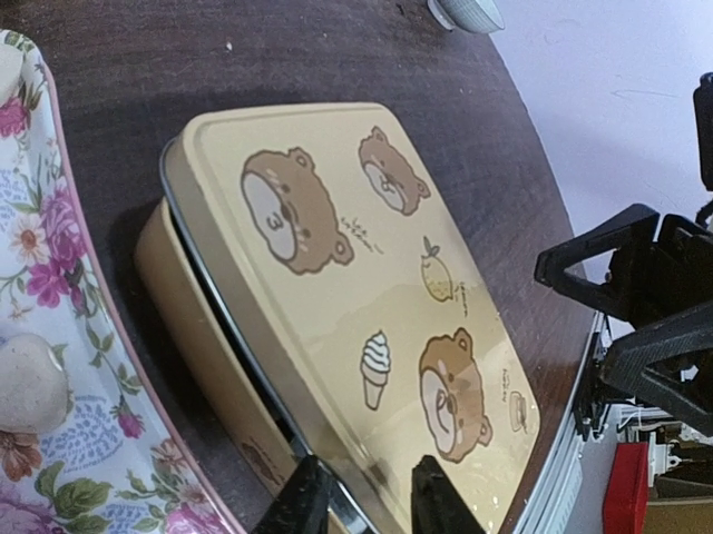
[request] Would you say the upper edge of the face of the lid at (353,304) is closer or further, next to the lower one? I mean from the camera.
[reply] Further
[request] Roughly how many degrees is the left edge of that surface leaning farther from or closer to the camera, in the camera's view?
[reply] 44 degrees closer
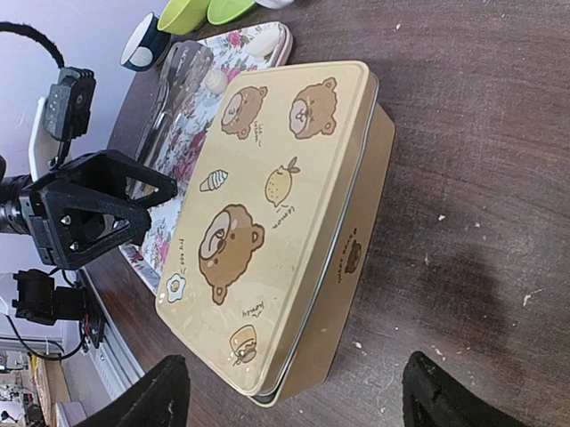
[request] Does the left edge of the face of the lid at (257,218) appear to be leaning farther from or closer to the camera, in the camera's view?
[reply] Farther
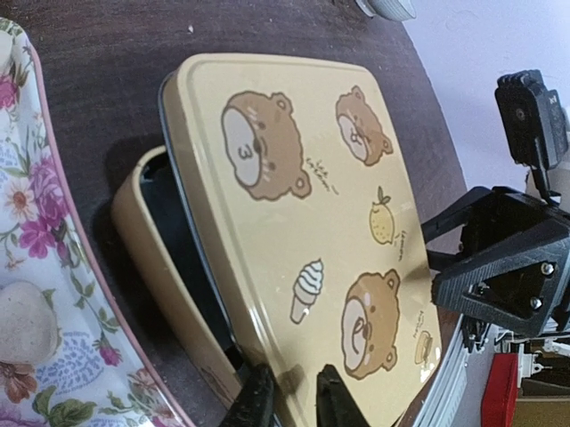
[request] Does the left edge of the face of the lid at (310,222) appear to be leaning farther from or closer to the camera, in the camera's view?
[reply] Closer
